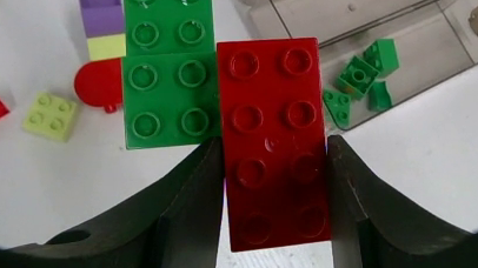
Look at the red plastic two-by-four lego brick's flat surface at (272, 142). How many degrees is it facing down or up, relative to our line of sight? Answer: 0 degrees
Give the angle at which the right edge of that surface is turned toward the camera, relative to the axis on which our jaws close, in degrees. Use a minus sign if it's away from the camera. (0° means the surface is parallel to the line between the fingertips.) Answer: -8
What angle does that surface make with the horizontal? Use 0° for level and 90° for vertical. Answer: 16 degrees
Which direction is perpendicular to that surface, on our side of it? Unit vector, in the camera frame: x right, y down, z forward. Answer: [0.01, -0.02, -1.00]
